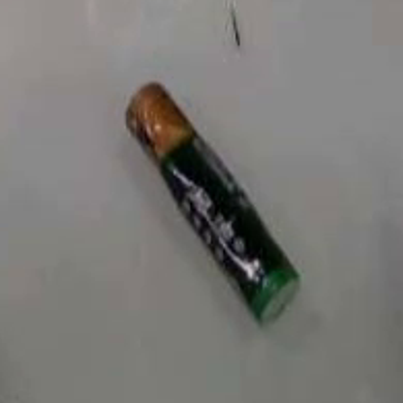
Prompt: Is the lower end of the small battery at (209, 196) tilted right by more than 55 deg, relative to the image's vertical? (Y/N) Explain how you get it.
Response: Ends: lower (285, 306); upper (137, 92)
Result: N

